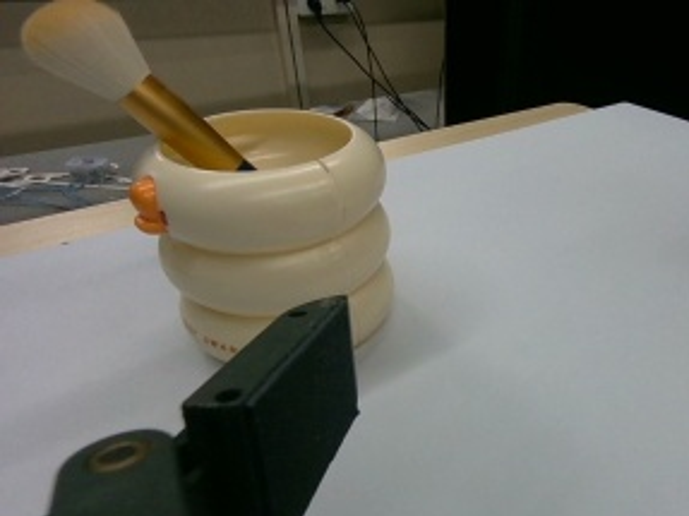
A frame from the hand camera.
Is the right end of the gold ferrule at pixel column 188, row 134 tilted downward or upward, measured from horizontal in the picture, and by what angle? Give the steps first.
Ends: right column 238, row 172; left column 131, row 91
Result: down by 37 deg
